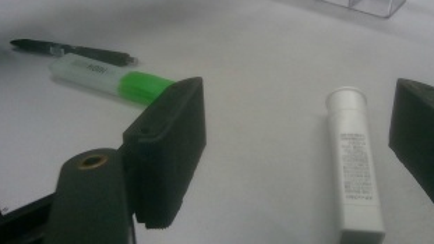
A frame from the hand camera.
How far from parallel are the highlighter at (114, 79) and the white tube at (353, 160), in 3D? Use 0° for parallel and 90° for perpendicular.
73 degrees.

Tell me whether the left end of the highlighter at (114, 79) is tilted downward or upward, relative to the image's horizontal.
Up.

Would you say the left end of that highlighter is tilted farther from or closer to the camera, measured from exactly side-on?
Farther.

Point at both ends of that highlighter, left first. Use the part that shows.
(50, 62) and (168, 95)

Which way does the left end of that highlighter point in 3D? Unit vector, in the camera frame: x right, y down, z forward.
x=-0.85, y=-0.26, z=0.45

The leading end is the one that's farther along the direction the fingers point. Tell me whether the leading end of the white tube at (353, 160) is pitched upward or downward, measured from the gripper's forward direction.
Up.

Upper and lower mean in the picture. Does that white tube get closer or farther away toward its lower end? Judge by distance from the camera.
Closer.

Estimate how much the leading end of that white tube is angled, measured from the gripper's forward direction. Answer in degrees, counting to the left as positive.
-6

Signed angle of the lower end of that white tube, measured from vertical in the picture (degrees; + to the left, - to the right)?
-7

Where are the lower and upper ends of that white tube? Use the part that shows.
(362, 243) and (345, 87)

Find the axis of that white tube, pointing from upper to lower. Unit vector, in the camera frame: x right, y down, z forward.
x=-0.22, y=0.77, z=-0.60

